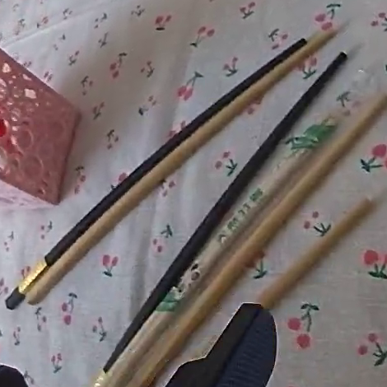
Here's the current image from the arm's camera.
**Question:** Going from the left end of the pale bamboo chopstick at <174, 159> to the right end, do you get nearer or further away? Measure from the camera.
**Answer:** Nearer.

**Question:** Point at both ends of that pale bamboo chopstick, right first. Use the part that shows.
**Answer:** <337, 31> and <28, 302>

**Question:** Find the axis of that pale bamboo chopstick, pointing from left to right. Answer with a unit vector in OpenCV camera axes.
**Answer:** x=0.74, y=-0.60, z=-0.30

